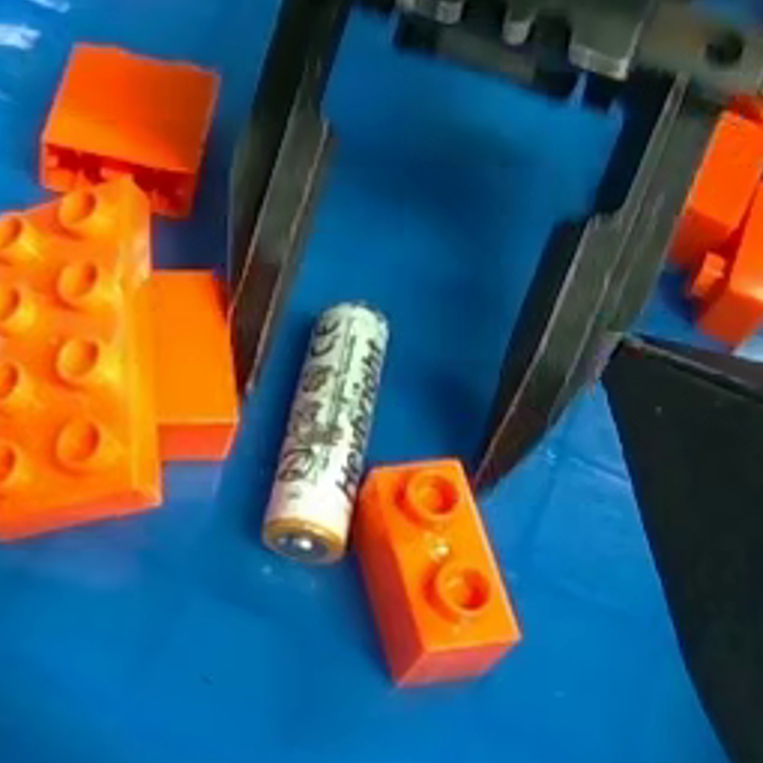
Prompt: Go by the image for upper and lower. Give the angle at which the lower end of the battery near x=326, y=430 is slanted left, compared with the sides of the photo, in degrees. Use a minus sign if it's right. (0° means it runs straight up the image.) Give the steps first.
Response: Ends: lower x=299, y=560; upper x=354, y=302
Result: 12

